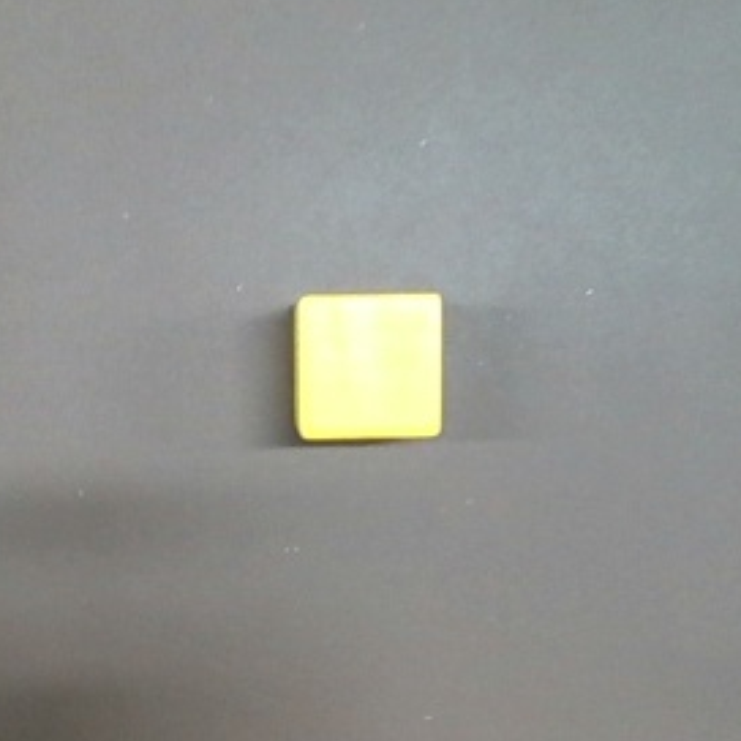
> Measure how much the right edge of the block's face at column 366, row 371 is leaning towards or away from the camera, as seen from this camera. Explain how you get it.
Normal (right, down, forward): [0.07, 0.09, -0.99]
Result: 4 deg away from the camera
